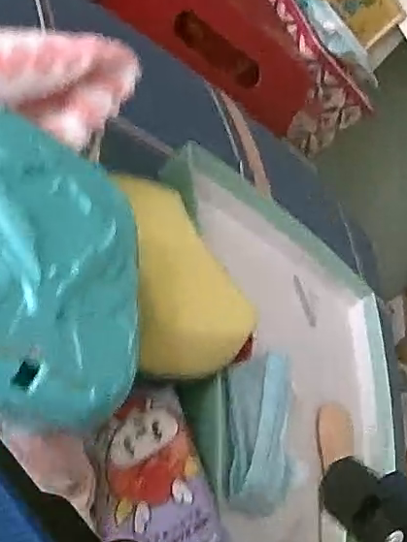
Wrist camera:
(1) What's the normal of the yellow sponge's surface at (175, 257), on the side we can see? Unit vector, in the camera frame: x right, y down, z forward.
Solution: (0.57, -0.67, -0.48)
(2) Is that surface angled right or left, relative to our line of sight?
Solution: Right.
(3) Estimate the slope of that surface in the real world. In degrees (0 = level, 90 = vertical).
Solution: 18 deg.
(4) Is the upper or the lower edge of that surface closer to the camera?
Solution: Lower.
